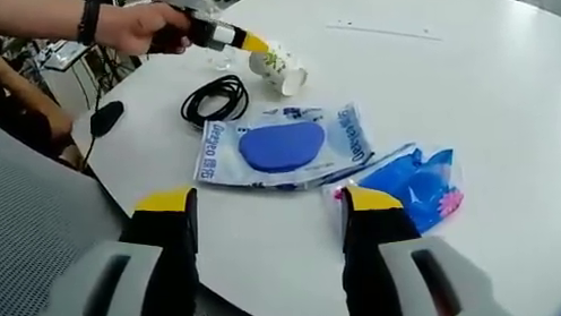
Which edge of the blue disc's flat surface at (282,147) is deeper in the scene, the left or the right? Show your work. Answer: Normal (right, down, forward): [-0.16, -0.61, -0.77]
Result: The left edge
